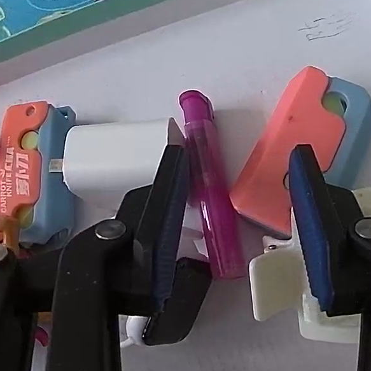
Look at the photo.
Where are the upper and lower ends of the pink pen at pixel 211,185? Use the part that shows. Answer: 194,89 and 230,280
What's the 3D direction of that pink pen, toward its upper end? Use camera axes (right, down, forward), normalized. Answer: [-0.14, -0.94, 0.30]
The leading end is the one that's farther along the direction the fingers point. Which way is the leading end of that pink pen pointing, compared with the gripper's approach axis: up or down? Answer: Up.
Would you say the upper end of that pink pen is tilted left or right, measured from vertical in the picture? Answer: Left.
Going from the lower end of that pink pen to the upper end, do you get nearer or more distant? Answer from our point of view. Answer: More distant.
